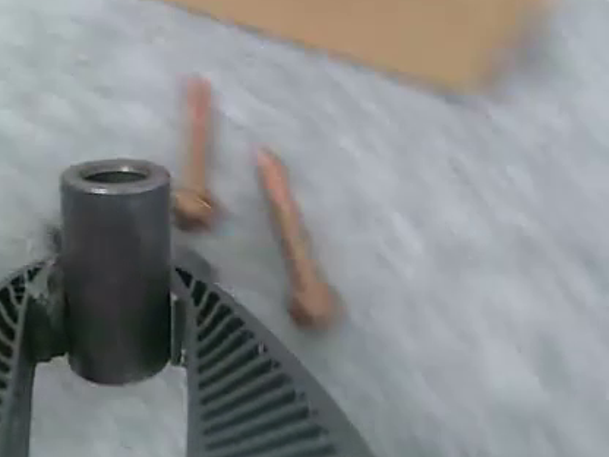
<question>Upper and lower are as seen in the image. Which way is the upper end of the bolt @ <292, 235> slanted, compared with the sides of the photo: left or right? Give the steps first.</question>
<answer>Ends: upper <265, 147>; lower <321, 327>
Result: Left</answer>
